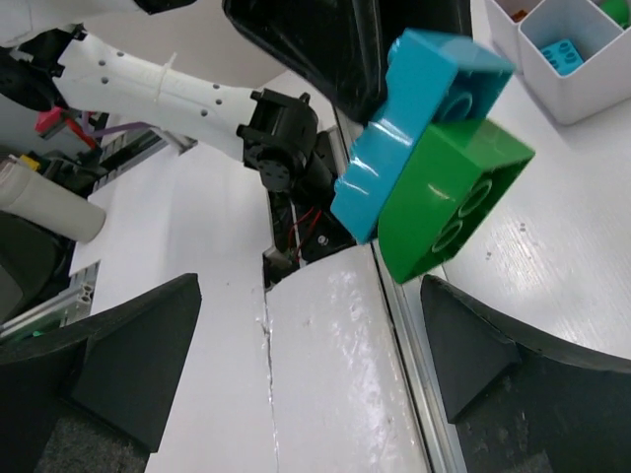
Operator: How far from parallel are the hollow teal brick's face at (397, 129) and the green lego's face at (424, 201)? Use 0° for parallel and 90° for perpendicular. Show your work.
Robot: Normal (right, down, forward): [-0.76, 0.23, -0.61]
Other normal: [-0.78, 0.24, -0.58]
Result: 2°
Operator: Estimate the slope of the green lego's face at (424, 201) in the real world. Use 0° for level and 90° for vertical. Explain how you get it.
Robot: Normal (right, down, forward): [-0.78, 0.24, -0.58]
Up: [-0.49, -0.44, -0.75]
Result: 44°
